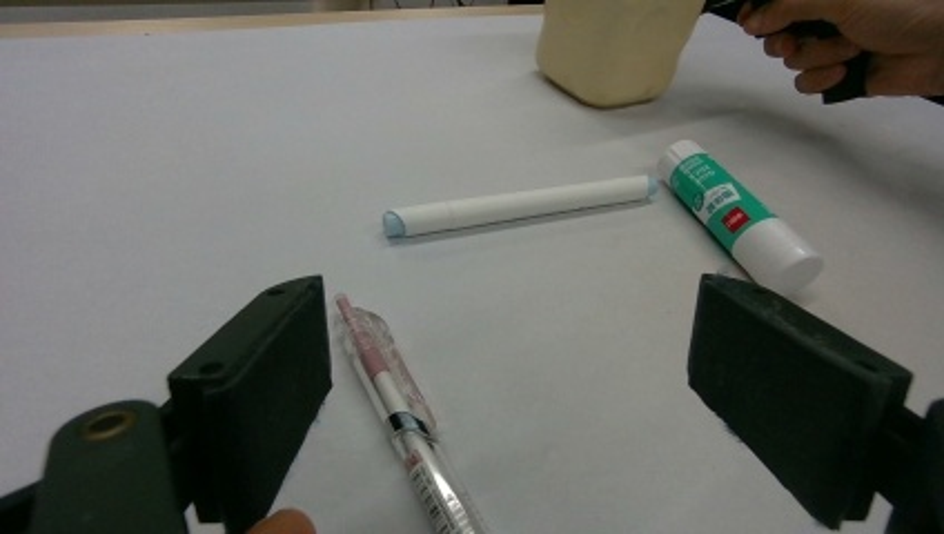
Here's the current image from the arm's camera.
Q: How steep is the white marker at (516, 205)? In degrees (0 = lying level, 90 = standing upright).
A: 0°
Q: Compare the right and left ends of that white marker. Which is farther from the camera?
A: right
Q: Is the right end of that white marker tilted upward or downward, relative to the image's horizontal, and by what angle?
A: up by 8°
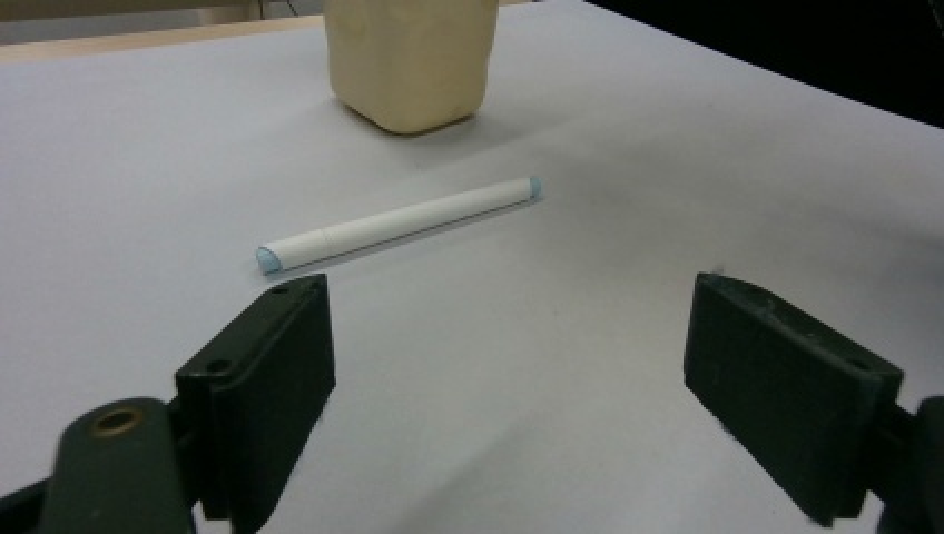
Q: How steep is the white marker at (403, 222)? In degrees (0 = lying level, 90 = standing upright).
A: 0°
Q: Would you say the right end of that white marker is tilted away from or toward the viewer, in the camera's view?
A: away
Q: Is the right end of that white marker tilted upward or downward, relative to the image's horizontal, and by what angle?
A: up by 15°
